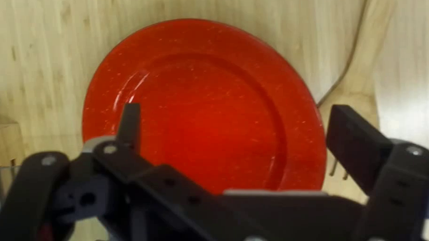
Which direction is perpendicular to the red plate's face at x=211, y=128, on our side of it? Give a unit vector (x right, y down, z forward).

(-0.25, 0.26, -0.93)

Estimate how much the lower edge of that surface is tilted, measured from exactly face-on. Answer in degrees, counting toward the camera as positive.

-17

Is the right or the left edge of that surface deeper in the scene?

left

